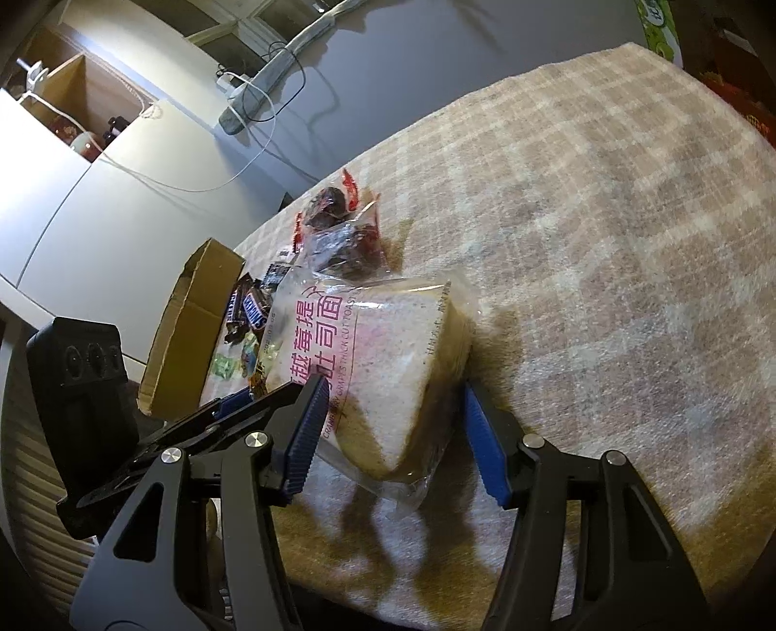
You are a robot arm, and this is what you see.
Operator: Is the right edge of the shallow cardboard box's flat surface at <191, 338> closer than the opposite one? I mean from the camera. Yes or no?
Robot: No.
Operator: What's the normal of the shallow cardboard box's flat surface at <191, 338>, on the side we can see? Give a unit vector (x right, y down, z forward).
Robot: (0.85, -0.12, -0.51)
